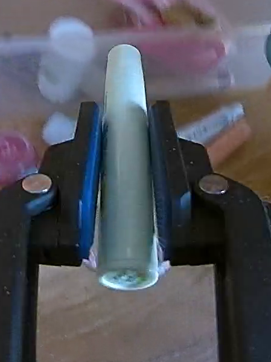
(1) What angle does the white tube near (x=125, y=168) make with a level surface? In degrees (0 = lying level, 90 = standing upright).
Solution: 11 deg
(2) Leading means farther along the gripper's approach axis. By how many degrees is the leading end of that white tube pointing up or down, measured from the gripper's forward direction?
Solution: up by 13 deg
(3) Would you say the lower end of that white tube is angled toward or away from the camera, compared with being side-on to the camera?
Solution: toward the camera
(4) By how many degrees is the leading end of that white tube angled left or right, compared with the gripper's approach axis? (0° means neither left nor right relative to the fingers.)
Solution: 0 deg
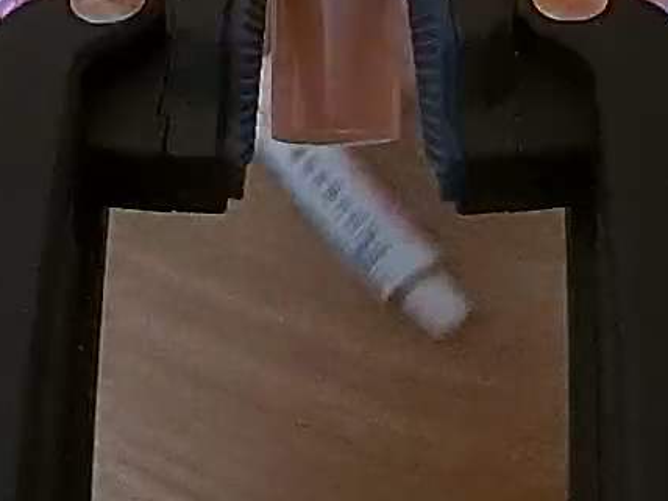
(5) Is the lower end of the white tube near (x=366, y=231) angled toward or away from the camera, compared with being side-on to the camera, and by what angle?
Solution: toward the camera by 17 deg
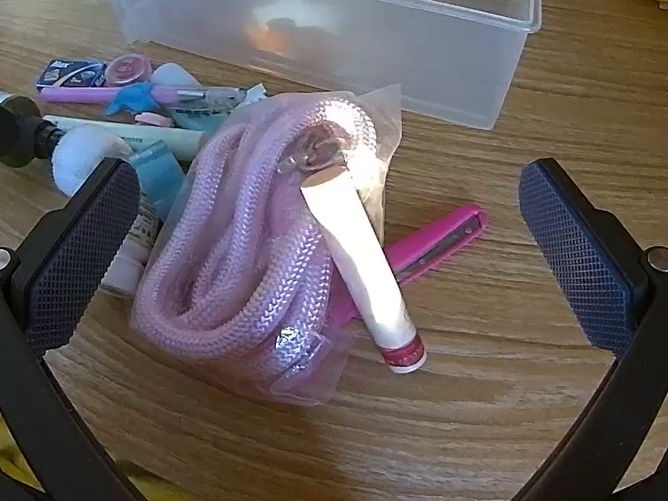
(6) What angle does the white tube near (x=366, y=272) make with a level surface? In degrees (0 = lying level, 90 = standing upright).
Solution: 44 deg
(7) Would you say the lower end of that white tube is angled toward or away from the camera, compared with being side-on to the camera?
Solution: away from the camera
